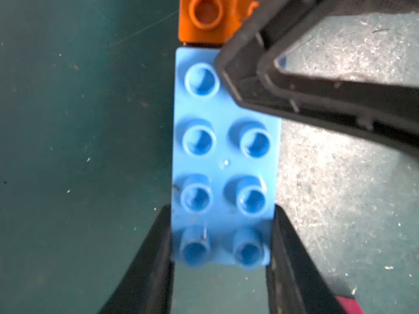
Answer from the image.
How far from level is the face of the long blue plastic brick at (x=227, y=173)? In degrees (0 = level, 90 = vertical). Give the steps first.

Normal (right, down, forward): x=-0.01, y=0.32, z=-0.95
Up: x=0.01, y=0.37, z=-0.93
Result: 3°

